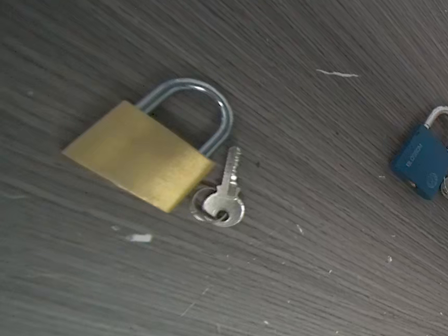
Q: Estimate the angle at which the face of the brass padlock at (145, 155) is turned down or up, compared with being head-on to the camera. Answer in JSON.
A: {"direction": "down", "degrees": 2}
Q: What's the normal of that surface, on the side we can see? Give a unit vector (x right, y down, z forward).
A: x=0.18, y=0.05, z=-0.98
